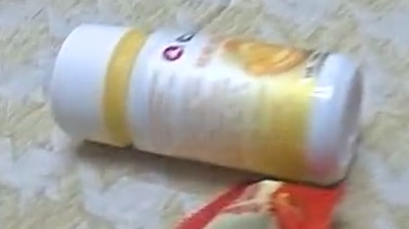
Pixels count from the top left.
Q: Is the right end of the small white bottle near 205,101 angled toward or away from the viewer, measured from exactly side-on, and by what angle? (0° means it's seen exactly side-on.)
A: 21 deg toward
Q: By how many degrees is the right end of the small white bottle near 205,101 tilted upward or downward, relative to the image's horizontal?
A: 10 deg down
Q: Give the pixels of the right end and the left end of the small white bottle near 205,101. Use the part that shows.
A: 359,130 and 51,74
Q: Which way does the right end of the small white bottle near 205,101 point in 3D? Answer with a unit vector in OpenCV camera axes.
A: (0.92, 0.18, -0.34)
